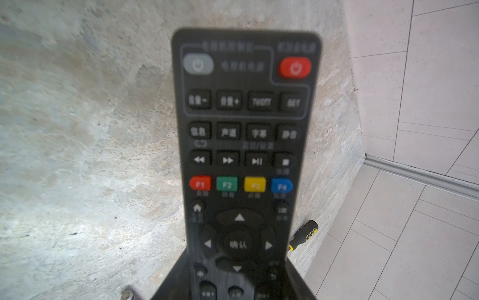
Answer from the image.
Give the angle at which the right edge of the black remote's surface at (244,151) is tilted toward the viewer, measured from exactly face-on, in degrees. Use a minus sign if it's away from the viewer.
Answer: -5
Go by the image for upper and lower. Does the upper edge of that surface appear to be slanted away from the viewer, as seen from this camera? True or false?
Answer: False
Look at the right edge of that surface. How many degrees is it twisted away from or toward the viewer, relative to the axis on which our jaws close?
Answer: 0°
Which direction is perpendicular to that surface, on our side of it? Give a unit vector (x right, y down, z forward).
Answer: x=0.06, y=0.25, z=-0.97
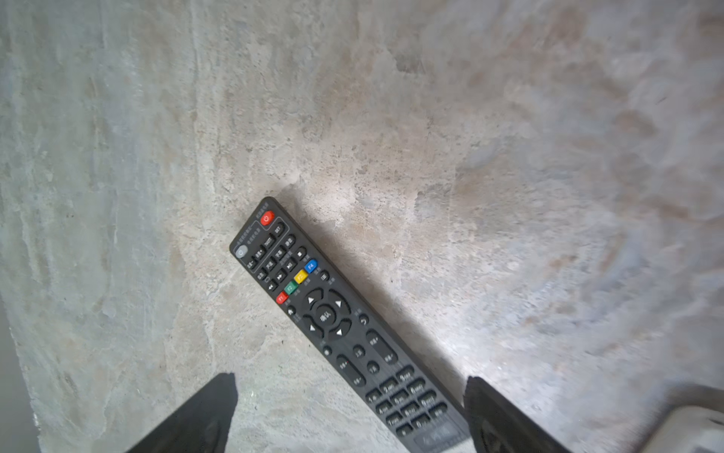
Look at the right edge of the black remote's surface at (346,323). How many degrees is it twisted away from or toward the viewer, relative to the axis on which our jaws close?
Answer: 15° toward
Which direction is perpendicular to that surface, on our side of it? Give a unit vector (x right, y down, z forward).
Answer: x=-0.20, y=0.11, z=-0.97
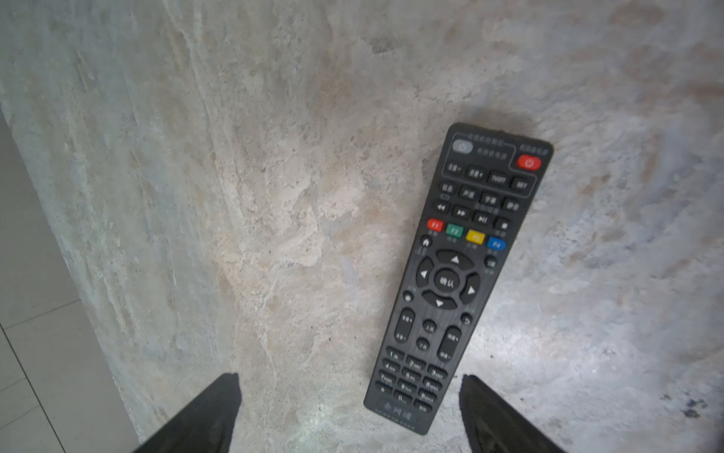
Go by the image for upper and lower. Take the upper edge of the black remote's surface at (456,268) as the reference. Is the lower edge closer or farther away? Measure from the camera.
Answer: Farther away
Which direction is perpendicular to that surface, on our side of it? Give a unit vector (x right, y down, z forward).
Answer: x=-0.25, y=0.22, z=-0.94
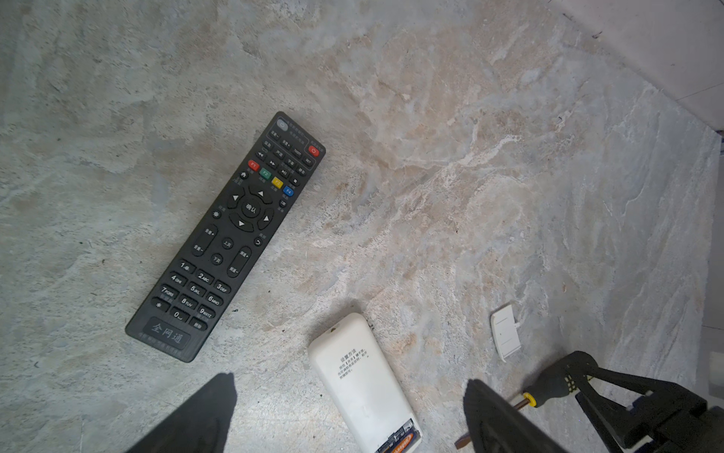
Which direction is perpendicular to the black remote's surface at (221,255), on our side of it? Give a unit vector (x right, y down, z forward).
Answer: x=0.37, y=-0.06, z=-0.93
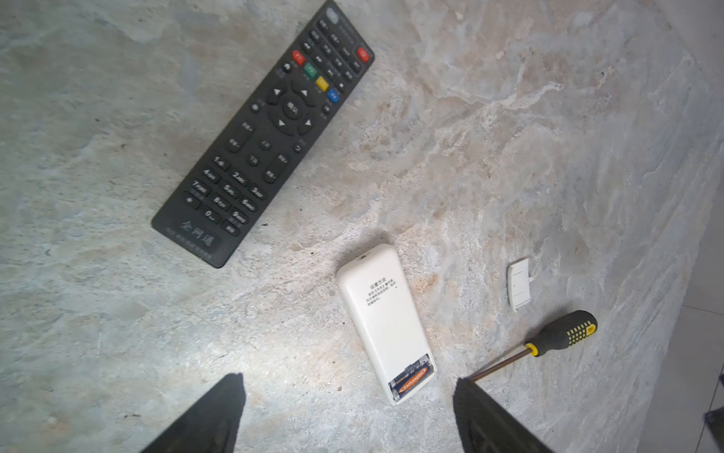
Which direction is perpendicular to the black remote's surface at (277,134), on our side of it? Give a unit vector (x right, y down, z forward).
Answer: x=0.42, y=0.08, z=-0.91
